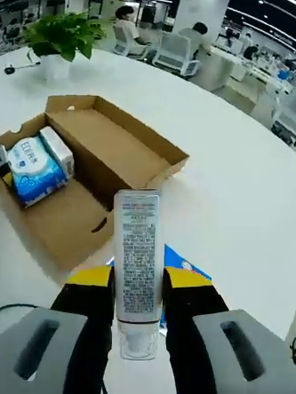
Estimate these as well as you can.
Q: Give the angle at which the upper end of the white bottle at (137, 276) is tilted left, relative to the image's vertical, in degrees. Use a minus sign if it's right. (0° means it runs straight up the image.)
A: 1
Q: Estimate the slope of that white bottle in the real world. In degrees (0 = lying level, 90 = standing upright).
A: 29 degrees
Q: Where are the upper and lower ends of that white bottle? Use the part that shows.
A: (135, 190) and (139, 359)
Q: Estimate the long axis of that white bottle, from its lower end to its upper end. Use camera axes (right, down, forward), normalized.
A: (-0.04, -1.00, 0.06)
